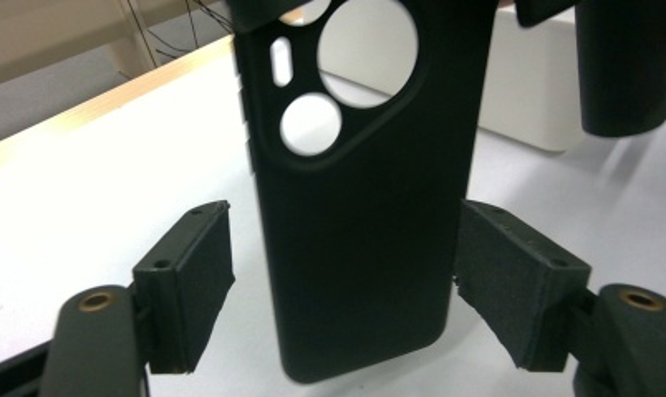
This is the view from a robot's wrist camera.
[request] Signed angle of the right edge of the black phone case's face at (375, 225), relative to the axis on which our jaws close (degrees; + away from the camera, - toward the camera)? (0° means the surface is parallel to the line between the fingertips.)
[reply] 16
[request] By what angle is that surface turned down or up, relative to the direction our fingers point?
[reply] down by 7 degrees
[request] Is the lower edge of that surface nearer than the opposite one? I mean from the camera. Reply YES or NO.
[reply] NO
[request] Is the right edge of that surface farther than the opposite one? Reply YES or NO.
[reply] YES
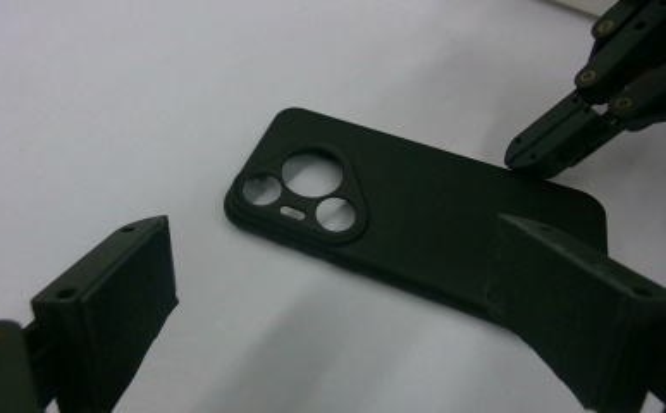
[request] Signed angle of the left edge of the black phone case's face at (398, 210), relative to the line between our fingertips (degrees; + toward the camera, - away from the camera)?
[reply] 3
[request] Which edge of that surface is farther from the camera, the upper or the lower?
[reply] upper
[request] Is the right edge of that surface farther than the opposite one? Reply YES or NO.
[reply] YES
